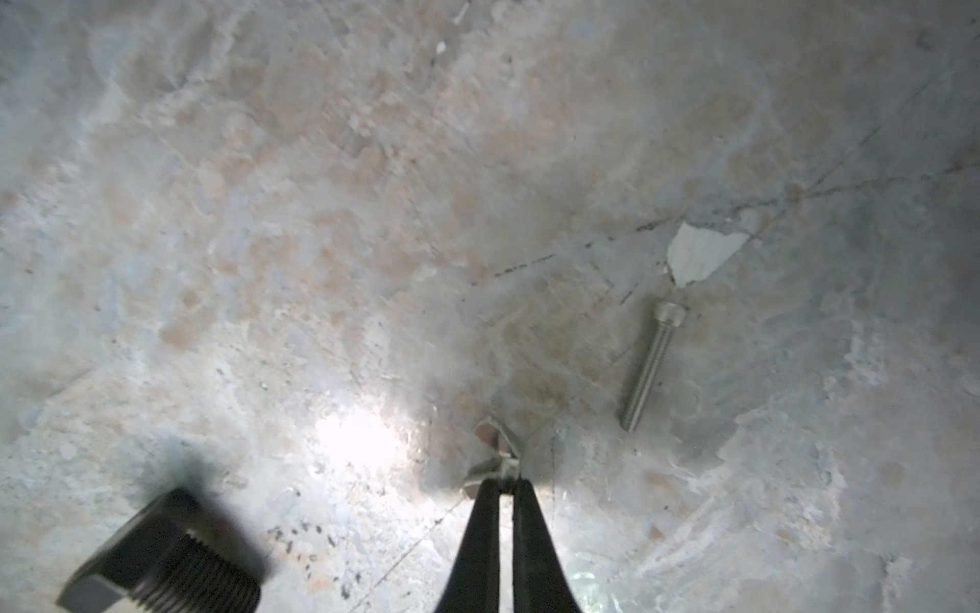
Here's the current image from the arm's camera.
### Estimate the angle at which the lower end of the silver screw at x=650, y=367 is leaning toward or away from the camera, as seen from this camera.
away from the camera by 11°

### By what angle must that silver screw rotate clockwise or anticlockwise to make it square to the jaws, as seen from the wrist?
turn it anticlockwise by 18°

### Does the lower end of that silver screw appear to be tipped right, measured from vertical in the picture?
no

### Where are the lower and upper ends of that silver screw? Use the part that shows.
x=625, y=430 and x=675, y=303

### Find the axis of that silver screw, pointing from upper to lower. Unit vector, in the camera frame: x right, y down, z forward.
[-0.30, 0.93, 0.19]

